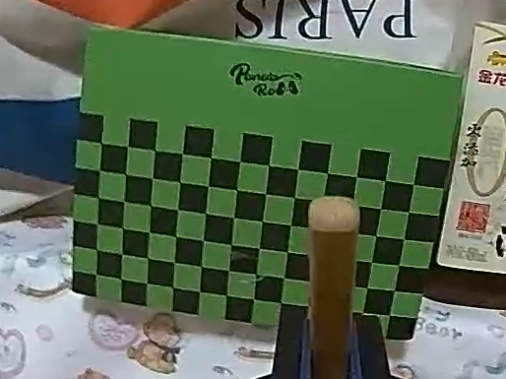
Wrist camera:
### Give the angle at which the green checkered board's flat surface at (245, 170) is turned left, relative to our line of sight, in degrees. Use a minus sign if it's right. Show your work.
Normal (right, down, forward): [-0.10, 0.24, -0.97]
Result: 6

